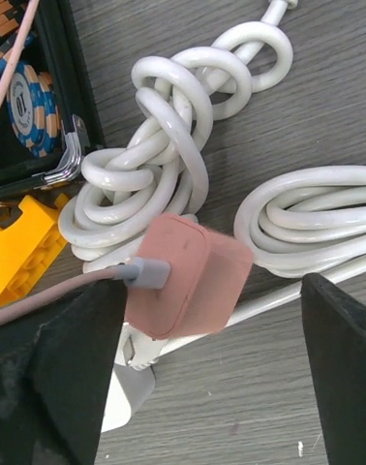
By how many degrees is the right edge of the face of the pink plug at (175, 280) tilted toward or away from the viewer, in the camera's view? toward by 29 degrees
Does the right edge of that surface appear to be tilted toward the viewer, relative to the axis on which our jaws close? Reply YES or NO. YES
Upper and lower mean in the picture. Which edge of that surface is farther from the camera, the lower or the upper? upper
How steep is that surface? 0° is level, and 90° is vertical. 25 degrees
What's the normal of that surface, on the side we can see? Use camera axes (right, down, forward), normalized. (-0.46, -0.26, -0.85)
